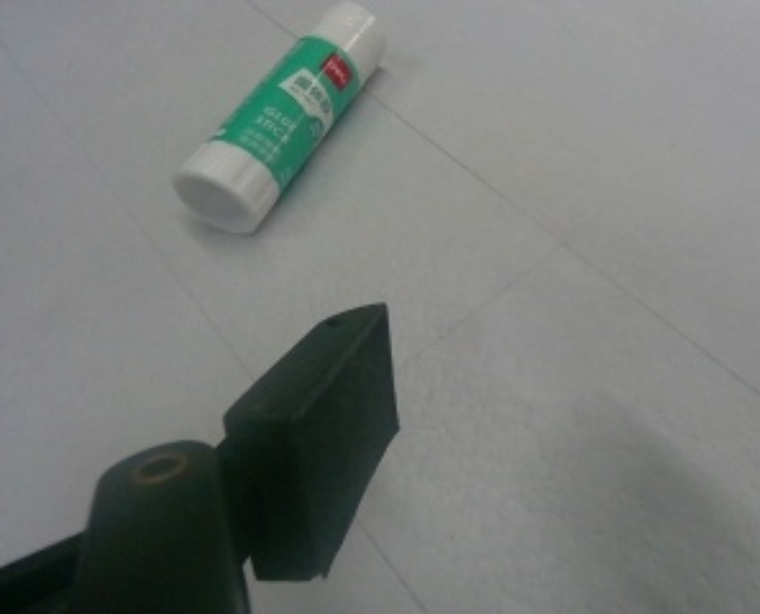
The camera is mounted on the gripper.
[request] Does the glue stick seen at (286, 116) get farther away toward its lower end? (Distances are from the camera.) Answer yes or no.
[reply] no
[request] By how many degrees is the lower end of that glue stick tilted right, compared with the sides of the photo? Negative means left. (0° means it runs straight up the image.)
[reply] -39
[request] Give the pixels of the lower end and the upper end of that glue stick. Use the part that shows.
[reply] (202, 219) and (369, 13)
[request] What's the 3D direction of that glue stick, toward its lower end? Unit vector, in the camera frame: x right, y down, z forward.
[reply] x=-0.41, y=0.81, z=-0.42
